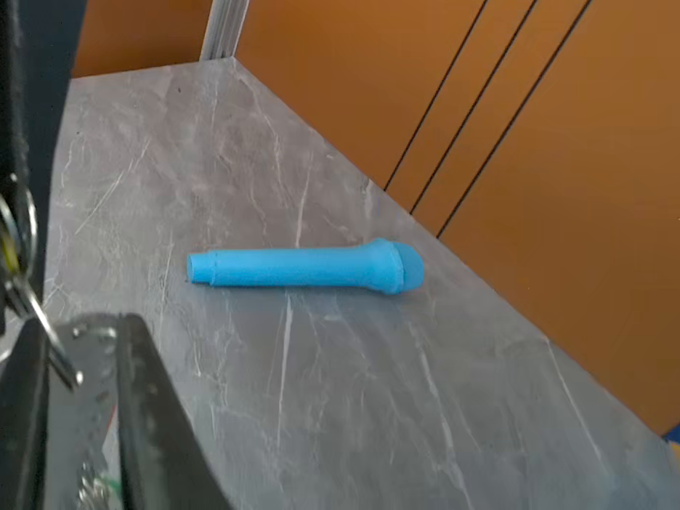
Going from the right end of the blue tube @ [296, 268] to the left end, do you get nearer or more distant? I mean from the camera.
Nearer.

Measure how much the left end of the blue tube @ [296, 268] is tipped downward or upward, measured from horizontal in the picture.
Downward by 1°.

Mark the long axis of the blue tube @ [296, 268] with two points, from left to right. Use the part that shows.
[187, 270] and [423, 266]

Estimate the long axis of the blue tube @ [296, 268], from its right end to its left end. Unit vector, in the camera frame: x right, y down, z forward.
(-0.87, 0.09, -0.49)

